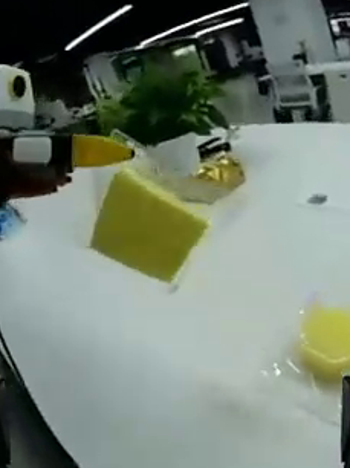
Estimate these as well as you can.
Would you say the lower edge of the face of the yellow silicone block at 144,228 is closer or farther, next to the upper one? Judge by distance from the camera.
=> Farther
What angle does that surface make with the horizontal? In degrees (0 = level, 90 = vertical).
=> 73 deg
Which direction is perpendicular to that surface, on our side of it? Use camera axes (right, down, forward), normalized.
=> [-0.11, 0.22, -0.97]
